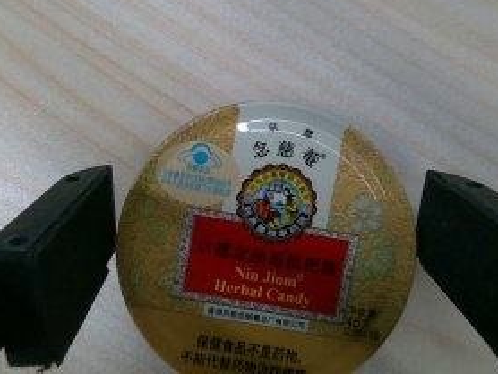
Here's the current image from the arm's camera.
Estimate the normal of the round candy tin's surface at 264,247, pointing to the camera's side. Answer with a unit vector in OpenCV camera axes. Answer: [0.05, 0.07, -1.00]
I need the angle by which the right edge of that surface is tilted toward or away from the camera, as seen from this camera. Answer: 5° away
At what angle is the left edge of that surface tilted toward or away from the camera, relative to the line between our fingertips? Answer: 1° away
